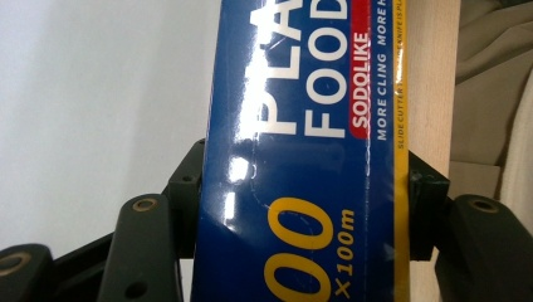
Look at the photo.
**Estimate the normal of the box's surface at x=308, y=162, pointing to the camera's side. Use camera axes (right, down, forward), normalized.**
(-0.09, -0.18, -0.98)

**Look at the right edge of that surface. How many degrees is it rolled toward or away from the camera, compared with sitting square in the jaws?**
5° toward

